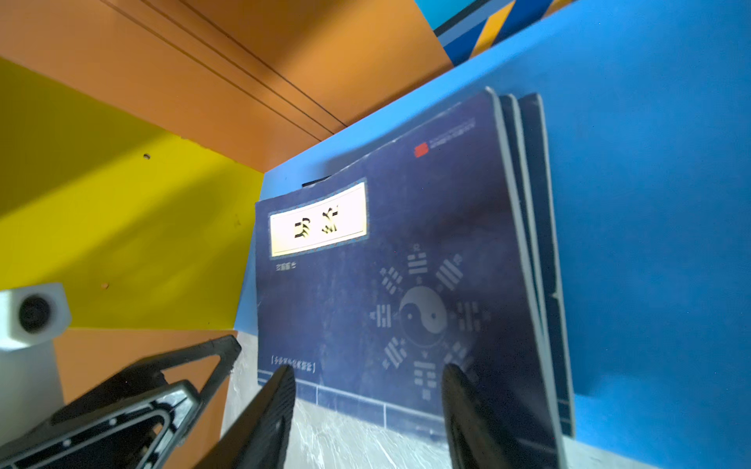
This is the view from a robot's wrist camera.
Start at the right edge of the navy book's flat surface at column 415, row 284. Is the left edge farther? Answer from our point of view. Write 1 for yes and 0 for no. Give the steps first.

Normal (right, down, forward): (-0.64, -0.14, -0.76)
Result: 1

